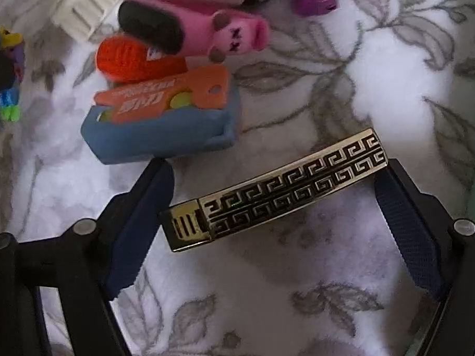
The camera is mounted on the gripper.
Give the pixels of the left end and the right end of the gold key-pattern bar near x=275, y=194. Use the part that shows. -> x=165, y=235 and x=381, y=144
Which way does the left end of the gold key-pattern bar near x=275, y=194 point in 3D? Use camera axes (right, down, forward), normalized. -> [-0.93, 0.37, 0.04]
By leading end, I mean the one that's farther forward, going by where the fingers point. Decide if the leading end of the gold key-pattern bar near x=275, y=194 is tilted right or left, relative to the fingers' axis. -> Right.
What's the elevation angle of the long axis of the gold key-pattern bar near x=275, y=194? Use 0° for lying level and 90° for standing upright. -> 10°.
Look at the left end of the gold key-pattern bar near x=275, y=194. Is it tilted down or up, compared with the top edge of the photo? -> Down.
